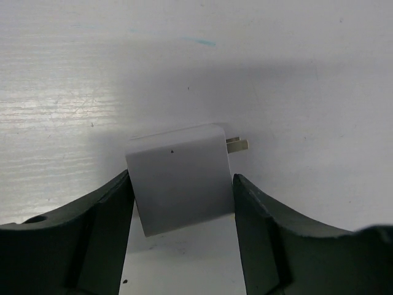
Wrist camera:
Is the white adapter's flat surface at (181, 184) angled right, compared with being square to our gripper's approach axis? yes
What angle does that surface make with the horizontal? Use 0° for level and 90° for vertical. 4 degrees
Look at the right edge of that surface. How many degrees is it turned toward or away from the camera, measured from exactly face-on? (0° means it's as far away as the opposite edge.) away from the camera by 7 degrees
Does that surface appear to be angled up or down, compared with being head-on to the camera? down
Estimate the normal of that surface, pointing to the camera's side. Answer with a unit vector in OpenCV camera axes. [0.18, 0.12, -0.98]
